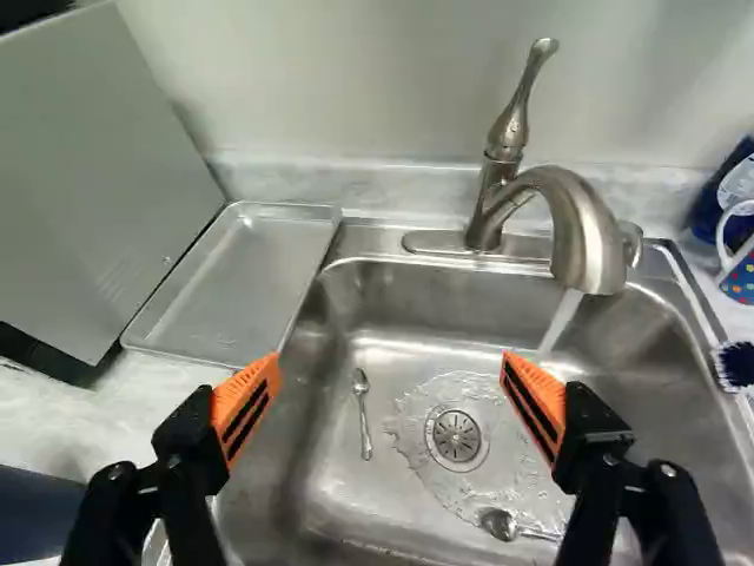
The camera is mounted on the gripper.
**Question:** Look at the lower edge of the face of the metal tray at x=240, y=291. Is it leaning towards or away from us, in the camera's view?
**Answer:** towards

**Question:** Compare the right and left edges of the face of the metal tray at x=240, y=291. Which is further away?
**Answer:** left

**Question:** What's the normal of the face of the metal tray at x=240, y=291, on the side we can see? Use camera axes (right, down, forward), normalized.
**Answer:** [-0.08, -0.63, -0.78]

